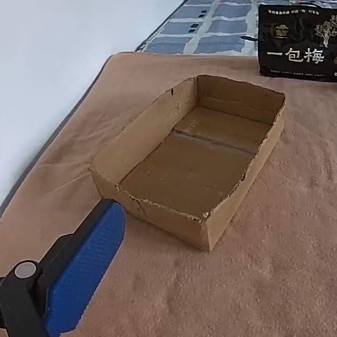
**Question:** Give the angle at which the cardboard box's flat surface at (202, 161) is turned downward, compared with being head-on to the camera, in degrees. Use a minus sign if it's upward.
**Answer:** -48

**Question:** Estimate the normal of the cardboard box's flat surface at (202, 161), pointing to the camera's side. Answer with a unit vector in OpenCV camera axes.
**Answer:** (-0.15, -0.72, -0.68)

